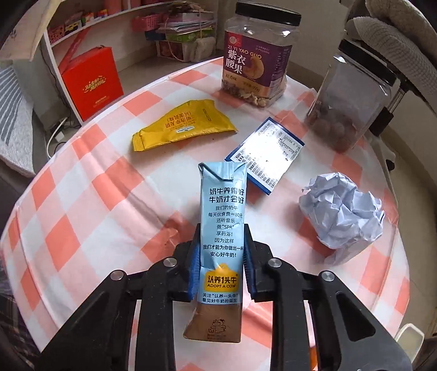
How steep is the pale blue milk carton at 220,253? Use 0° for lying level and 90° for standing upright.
11 degrees
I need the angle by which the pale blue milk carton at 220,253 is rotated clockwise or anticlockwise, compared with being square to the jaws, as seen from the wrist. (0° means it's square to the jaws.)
2 degrees clockwise
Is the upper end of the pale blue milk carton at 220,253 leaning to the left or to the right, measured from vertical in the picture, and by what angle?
2 degrees right
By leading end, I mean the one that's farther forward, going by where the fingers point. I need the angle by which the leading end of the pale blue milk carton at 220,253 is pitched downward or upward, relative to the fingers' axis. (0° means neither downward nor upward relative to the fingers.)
58 degrees up
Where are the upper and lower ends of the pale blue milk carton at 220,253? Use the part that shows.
223,161 and 217,342
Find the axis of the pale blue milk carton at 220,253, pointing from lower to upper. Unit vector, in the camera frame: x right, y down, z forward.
x=0.04, y=-0.95, z=0.30
